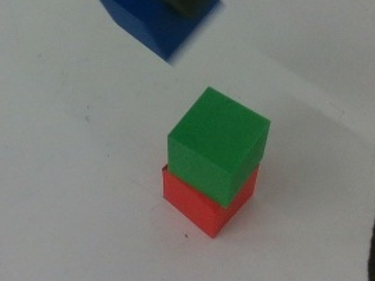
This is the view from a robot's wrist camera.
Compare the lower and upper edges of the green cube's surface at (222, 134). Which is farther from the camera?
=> the upper edge
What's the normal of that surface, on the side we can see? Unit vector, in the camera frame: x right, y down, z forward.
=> x=0.06, y=-0.47, z=-0.88
